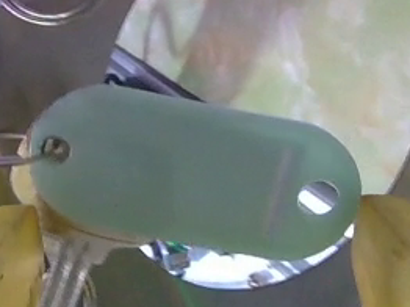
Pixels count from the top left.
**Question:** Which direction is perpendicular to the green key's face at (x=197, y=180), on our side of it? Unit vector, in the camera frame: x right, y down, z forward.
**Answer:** x=0.08, y=0.19, z=-0.98

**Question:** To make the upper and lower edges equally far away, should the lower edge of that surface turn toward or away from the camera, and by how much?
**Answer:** turn it 14 degrees toward the camera

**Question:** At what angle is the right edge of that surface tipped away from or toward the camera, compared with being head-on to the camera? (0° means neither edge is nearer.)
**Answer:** 4 degrees away

